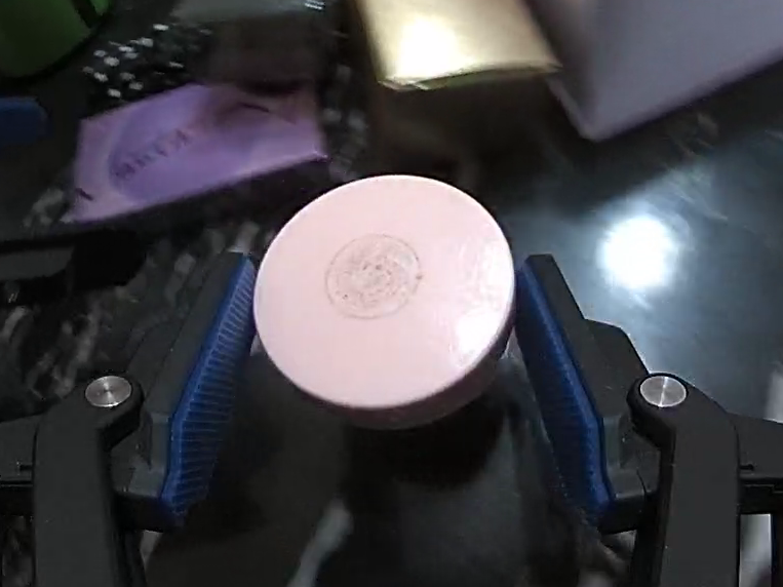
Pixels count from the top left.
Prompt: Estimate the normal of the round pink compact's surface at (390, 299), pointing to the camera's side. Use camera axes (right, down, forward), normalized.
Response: x=-0.15, y=-0.44, z=-0.88

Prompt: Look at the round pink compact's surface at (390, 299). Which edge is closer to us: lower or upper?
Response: Lower

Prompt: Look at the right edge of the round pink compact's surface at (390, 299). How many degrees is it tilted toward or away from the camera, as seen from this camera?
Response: Toward by 10°

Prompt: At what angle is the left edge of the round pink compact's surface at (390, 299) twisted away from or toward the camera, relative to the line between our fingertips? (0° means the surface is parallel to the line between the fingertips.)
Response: Away by 9°

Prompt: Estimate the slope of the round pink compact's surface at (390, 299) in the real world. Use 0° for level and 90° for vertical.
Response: 4°

